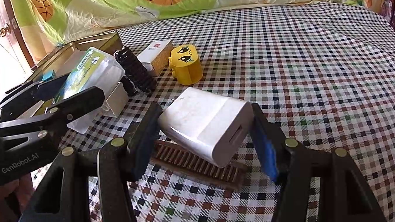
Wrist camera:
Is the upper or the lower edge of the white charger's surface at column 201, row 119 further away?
The upper edge.

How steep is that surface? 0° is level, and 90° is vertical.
11°.

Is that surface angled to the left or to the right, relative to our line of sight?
To the left.

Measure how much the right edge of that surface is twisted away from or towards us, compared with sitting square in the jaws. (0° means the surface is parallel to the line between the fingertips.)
22° towards us.

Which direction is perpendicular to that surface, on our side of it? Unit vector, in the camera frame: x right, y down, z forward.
x=-0.39, y=-0.64, z=-0.67

